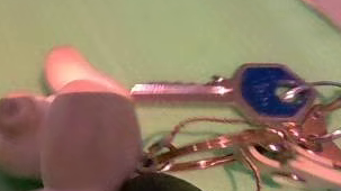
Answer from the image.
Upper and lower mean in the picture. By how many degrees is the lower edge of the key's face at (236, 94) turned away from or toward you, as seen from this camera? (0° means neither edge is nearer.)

Toward by 46 degrees

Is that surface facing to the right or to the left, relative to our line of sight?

Right

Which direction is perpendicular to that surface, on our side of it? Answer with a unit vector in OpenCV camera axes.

(0.18, -0.70, -0.70)

